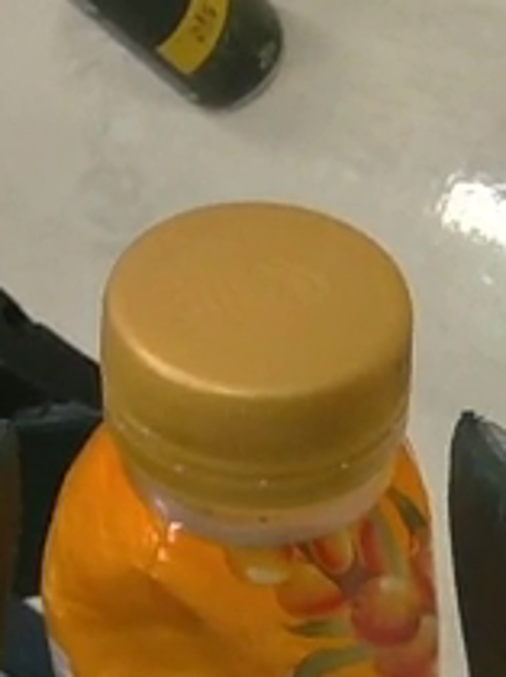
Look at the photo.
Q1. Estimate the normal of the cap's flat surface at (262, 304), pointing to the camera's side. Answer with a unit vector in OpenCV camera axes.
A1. [-0.02, -0.74, -0.68]

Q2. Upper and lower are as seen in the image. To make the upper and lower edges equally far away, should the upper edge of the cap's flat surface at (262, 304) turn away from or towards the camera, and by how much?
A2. Turn it 49° towards the camera.

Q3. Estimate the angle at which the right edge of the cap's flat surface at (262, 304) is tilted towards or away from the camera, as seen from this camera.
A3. 1° towards.

